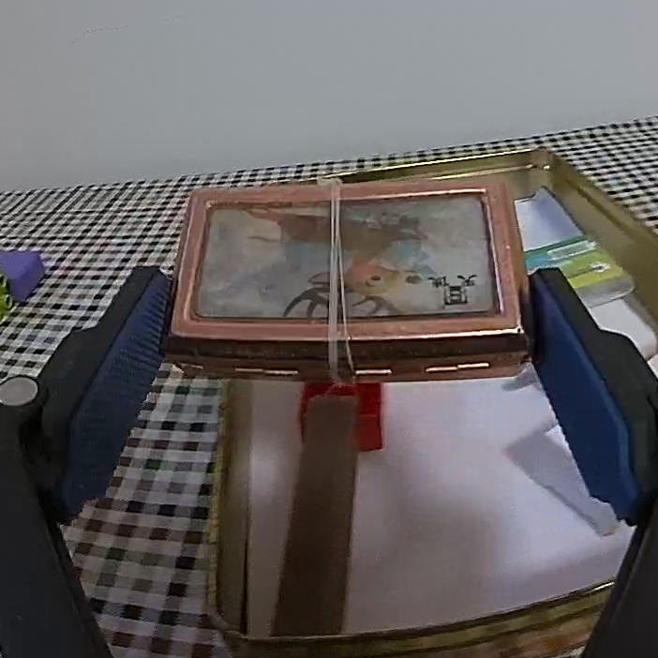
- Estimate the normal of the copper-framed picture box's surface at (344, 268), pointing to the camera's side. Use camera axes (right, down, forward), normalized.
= (-0.13, -0.43, -0.89)
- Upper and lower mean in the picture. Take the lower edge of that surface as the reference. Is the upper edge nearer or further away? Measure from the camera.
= further away
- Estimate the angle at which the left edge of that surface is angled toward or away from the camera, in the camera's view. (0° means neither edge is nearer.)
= away from the camera by 7°
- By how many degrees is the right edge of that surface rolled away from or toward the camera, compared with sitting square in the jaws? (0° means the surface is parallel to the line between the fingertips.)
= toward the camera by 7°
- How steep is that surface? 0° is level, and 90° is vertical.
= 26°
